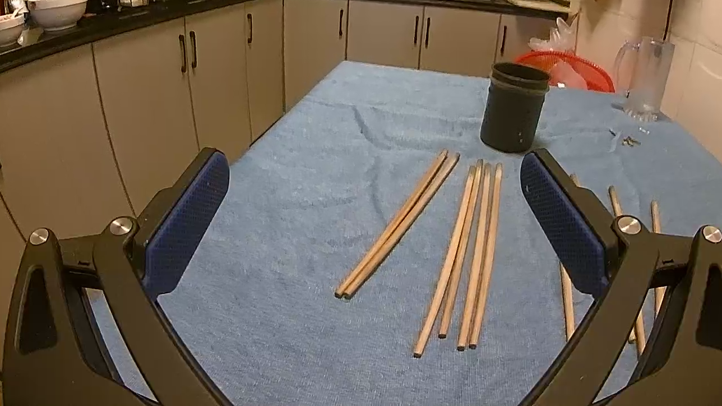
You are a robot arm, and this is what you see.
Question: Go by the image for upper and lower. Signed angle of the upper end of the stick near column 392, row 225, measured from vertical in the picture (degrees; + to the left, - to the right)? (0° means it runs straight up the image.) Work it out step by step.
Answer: Ends: upper column 446, row 150; lower column 334, row 295
Result: -38

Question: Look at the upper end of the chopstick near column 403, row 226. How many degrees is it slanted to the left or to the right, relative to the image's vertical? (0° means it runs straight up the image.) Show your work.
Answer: Ends: upper column 457, row 153; lower column 345, row 295
Result: 38 degrees right

